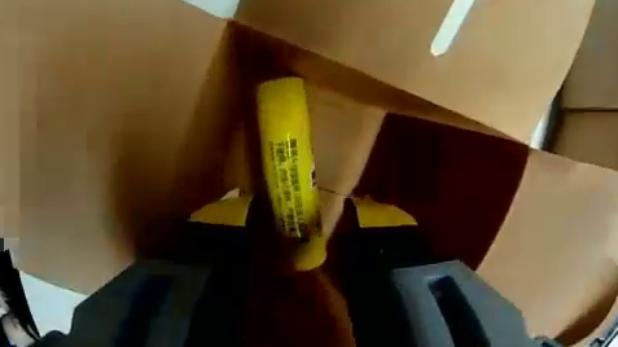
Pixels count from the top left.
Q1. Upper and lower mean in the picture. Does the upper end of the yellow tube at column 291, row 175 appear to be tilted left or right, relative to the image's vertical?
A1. left

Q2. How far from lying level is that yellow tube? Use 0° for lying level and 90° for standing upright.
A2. 1 degree

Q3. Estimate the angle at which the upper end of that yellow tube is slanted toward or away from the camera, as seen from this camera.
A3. 20 degrees toward the camera

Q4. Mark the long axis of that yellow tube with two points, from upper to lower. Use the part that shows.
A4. column 277, row 78 and column 307, row 270

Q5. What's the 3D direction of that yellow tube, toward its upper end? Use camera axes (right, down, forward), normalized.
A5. x=-0.13, y=-0.95, z=-0.29

